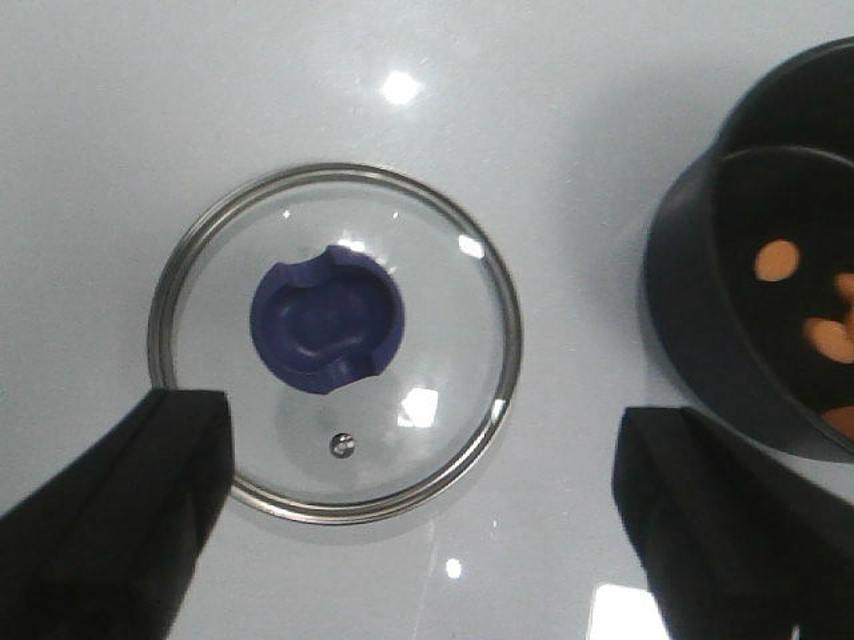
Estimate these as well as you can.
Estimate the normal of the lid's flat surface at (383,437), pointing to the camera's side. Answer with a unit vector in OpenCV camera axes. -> [0.03, -0.18, -0.98]
